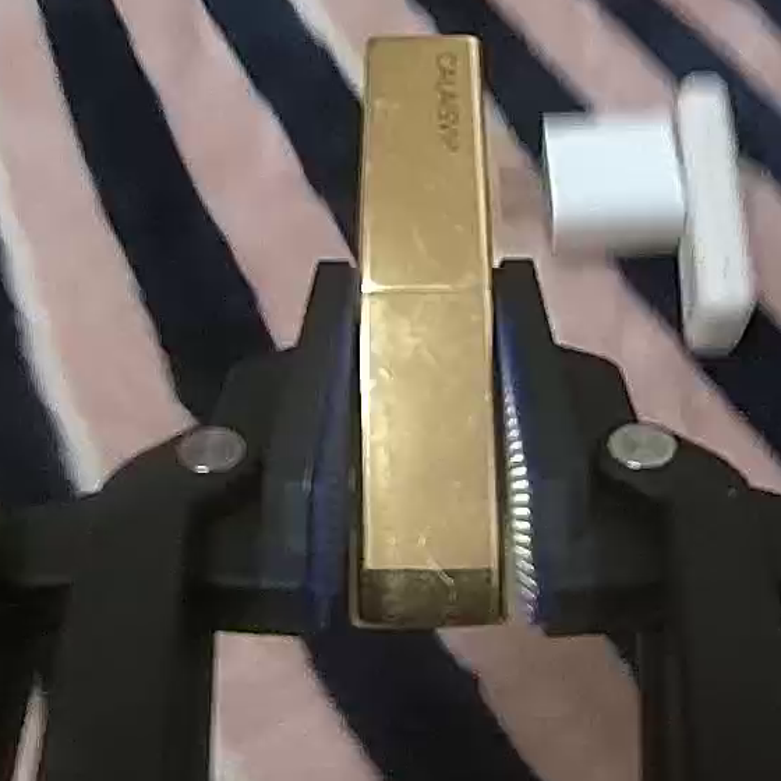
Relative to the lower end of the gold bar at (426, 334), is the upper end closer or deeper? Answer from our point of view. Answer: deeper
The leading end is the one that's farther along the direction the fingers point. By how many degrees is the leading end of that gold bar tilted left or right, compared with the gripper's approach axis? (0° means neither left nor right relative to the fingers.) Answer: 0 degrees
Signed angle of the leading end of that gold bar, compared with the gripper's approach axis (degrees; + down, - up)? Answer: -34
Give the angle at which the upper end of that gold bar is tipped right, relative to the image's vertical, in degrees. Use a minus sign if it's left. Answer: -1
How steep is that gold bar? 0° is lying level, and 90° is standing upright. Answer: 3 degrees
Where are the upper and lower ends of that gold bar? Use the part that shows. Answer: (422, 37) and (430, 628)
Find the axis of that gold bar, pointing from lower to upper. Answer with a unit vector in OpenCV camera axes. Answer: x=0.01, y=-0.95, z=0.32
